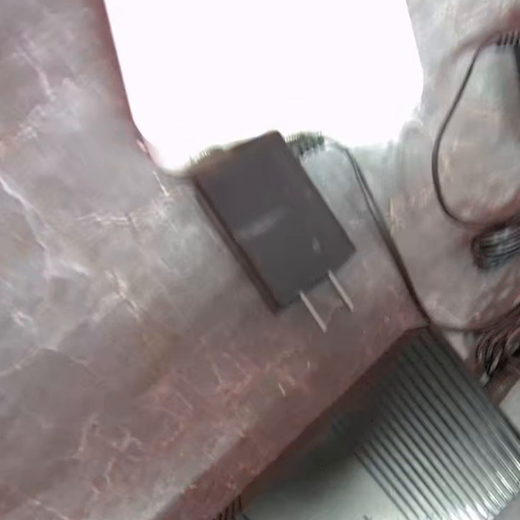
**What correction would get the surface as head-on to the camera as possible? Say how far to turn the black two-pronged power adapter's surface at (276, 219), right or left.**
turn it left by 4 degrees

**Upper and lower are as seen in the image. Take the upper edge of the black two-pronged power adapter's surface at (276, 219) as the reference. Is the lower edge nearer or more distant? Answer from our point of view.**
nearer

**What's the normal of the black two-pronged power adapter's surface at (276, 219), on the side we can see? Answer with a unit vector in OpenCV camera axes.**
[0.02, -0.23, -0.97]

